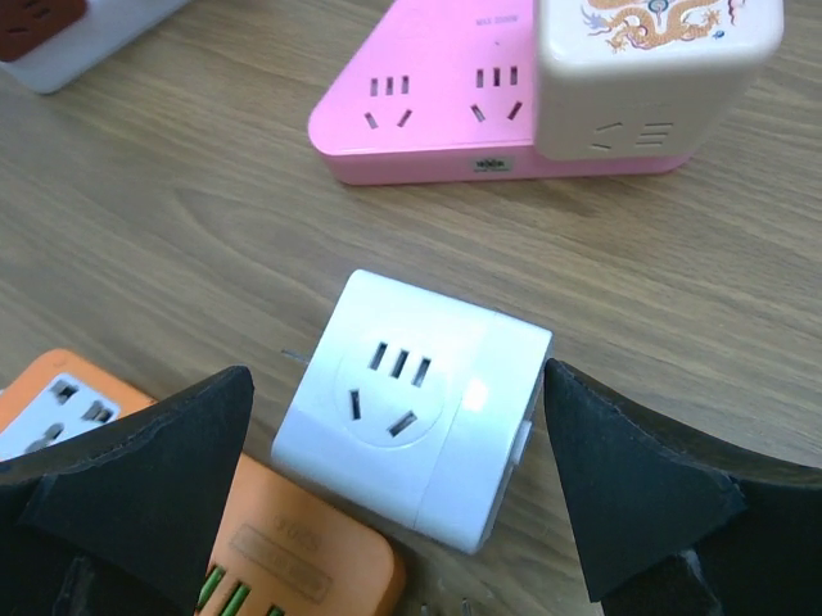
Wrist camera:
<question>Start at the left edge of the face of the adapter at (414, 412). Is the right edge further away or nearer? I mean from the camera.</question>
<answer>Nearer</answer>
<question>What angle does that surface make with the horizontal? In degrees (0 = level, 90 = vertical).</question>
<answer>2°</answer>
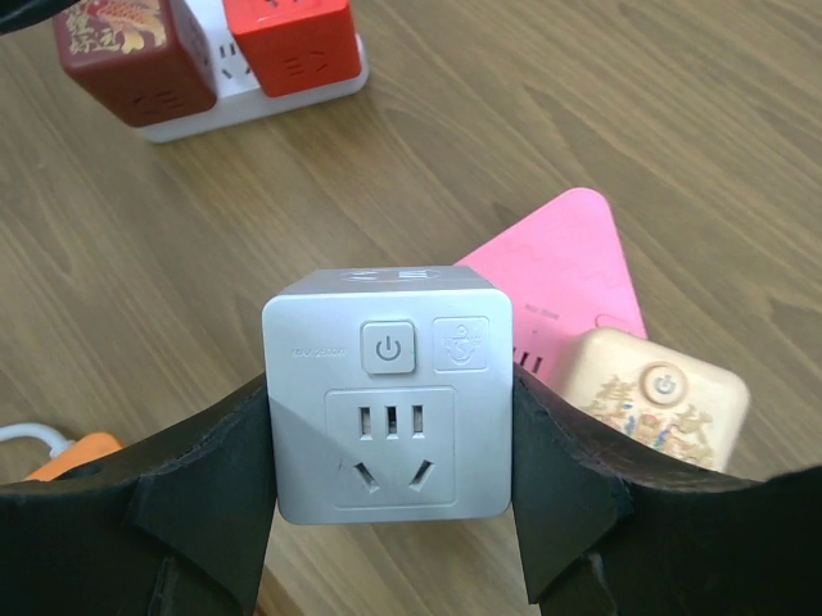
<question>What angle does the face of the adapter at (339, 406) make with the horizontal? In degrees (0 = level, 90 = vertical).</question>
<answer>27°</answer>
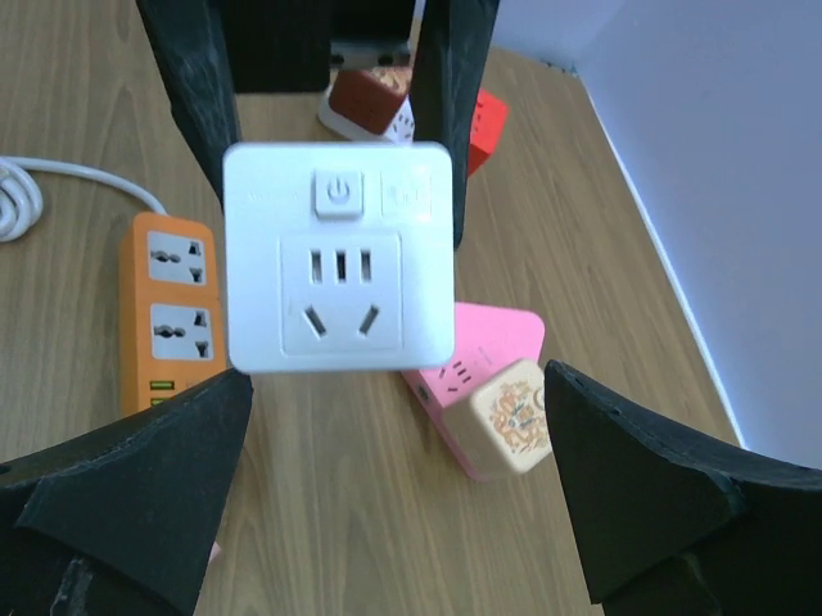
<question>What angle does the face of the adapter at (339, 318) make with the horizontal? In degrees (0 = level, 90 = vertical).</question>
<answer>37°</answer>
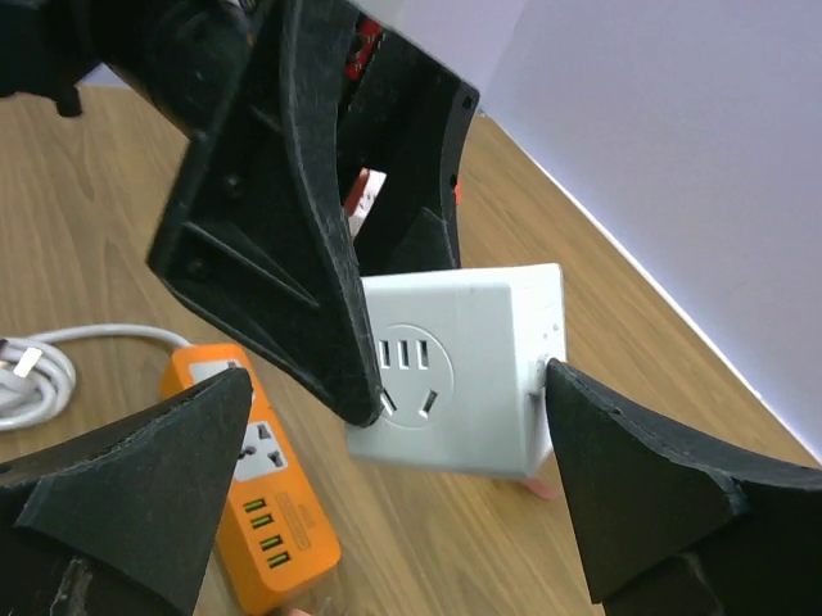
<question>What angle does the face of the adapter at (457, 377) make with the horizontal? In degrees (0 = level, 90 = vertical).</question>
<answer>68°</answer>
